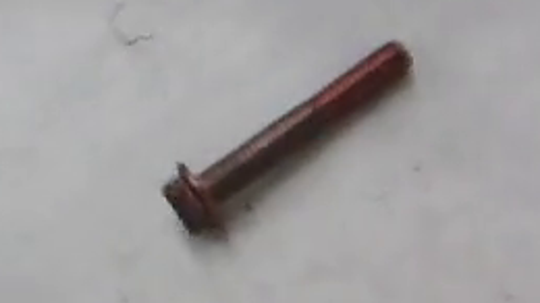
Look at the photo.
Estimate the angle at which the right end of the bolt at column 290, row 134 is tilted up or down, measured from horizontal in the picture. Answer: 35 degrees up
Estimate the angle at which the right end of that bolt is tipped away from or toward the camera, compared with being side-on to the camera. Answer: 6 degrees away from the camera
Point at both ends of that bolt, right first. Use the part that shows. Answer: column 408, row 52 and column 176, row 213
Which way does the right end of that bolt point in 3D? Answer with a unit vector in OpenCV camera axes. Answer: x=0.82, y=-0.56, z=0.08
